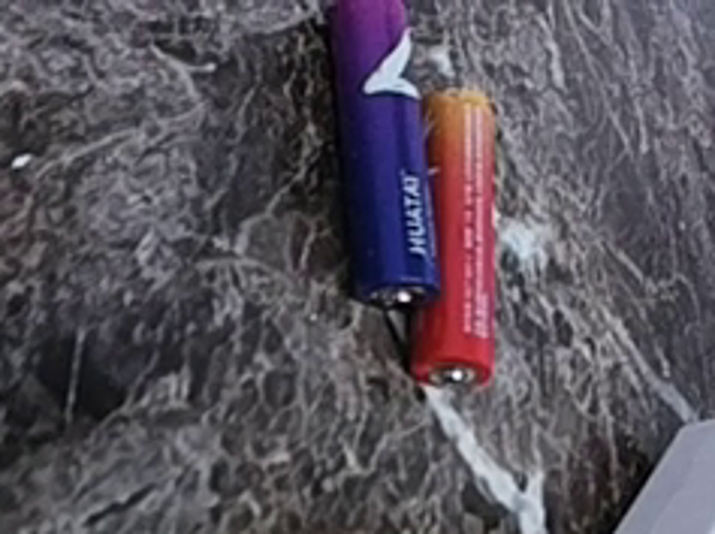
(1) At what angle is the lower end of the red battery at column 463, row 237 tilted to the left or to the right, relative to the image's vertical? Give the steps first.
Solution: Ends: lower column 460, row 384; upper column 464, row 91
Result: 1° left
